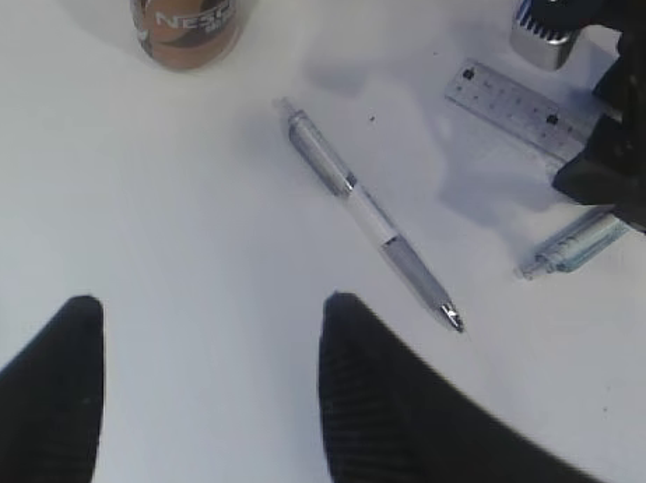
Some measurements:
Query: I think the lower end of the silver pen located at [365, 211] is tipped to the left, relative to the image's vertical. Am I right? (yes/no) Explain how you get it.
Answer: Ends: lower [462, 331]; upper [278, 101]
Result: no
